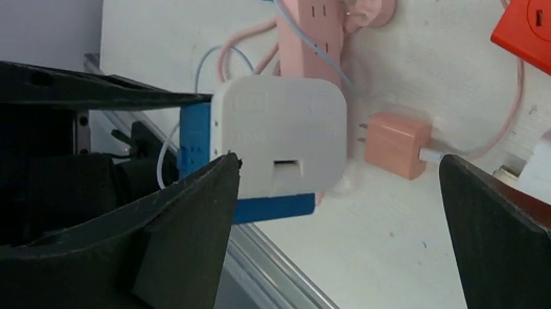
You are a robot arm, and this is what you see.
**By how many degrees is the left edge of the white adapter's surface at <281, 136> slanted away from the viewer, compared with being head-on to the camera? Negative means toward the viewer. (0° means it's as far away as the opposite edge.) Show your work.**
Normal (right, down, forward): x=0.36, y=0.05, z=-0.93
Result: -22

